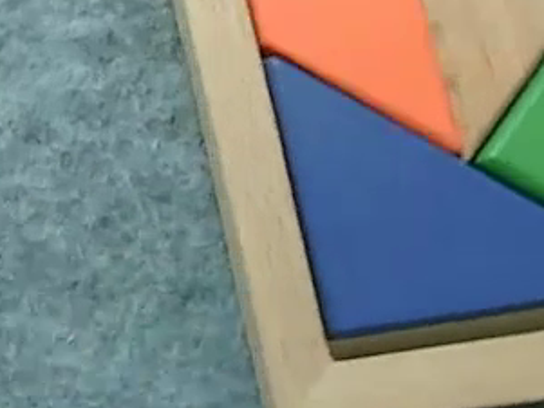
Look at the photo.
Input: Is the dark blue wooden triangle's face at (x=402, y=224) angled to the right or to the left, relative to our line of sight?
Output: right
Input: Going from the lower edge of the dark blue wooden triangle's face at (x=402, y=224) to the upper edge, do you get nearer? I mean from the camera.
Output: no
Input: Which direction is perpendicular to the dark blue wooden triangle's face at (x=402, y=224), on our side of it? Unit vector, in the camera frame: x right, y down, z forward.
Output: x=0.21, y=-0.22, z=-0.95
